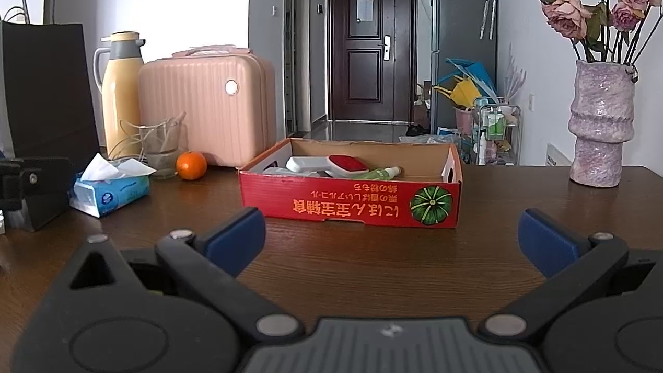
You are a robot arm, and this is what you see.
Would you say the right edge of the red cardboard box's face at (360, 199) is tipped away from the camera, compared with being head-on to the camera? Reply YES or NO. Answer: NO
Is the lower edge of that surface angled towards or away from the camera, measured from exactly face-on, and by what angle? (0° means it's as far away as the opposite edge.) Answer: 25 degrees away.
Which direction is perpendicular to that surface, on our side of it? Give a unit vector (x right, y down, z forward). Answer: [-0.24, 0.39, -0.89]
